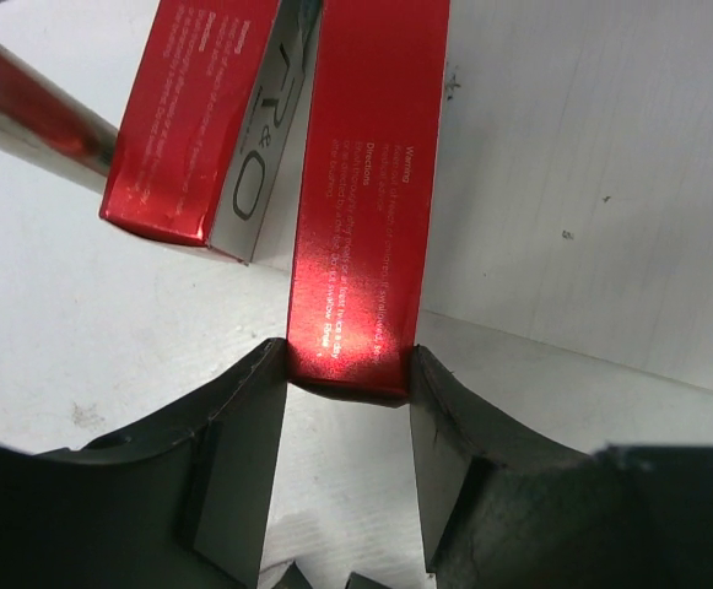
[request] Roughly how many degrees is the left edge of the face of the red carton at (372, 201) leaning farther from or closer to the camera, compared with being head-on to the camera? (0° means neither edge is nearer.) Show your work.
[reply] Normal (right, down, forward): (-0.10, -0.06, -0.99)
Result: 4 degrees farther
